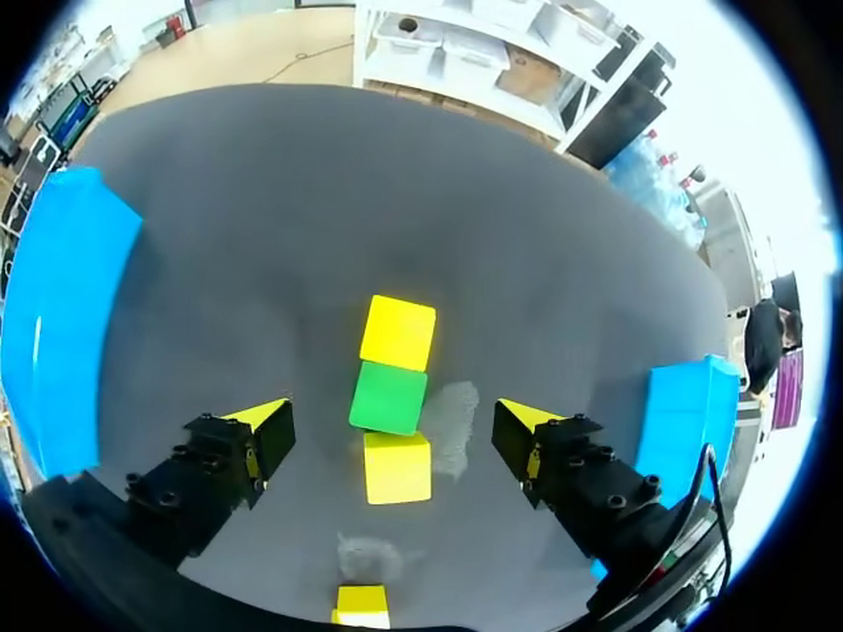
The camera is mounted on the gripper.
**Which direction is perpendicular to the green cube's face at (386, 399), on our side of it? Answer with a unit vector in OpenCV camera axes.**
(0.20, -0.17, -0.96)

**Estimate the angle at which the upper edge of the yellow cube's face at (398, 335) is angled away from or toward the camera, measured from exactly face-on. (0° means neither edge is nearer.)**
away by 6 deg

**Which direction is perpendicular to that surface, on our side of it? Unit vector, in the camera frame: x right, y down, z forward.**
(0.20, -0.17, -0.97)

